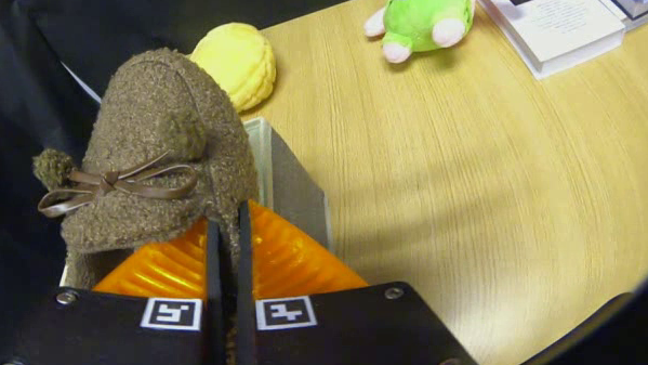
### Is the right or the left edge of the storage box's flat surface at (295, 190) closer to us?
The left edge

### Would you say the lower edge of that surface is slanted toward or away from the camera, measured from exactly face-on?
Toward

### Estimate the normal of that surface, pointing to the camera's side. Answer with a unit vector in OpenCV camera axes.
x=0.96, y=-0.19, z=-0.18

